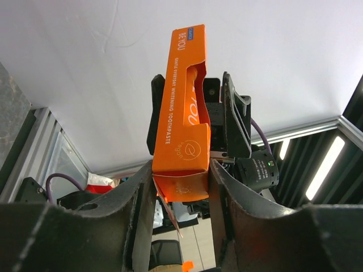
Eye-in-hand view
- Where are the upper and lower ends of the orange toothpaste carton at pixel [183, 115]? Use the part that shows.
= [188, 24] and [178, 201]
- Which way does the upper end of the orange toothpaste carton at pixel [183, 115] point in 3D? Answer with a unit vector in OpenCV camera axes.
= x=0.05, y=-0.80, z=0.60
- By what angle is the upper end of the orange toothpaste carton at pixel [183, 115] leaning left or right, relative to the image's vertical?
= right by 3°
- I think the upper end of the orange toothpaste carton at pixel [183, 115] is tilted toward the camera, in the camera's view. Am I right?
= no
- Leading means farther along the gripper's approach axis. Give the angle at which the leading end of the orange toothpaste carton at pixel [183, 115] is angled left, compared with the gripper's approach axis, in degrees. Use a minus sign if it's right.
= -2
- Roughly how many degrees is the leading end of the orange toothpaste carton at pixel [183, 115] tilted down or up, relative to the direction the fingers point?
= up by 3°
